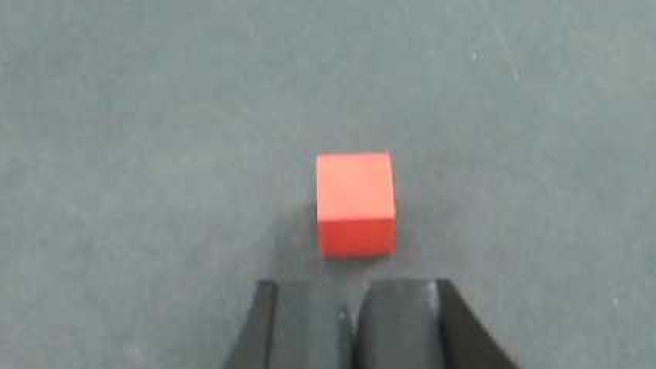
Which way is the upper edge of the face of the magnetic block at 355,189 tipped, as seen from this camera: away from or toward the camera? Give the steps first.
Normal (right, down, forward): x=-0.04, y=-0.55, z=-0.84
Result: Away.
